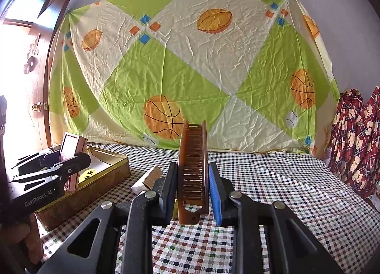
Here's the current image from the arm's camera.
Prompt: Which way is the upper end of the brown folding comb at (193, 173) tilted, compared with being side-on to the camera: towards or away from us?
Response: away

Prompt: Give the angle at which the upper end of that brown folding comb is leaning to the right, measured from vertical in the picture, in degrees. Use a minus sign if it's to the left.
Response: 2

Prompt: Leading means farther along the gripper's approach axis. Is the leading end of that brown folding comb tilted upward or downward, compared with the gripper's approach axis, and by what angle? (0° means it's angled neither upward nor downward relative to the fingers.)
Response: 38° up

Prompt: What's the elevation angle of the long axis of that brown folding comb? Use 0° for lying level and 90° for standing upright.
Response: 41°

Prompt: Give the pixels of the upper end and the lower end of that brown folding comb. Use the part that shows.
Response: (195, 120) and (191, 225)

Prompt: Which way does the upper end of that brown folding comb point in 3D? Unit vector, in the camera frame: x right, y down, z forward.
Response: [0.05, -0.82, 0.57]

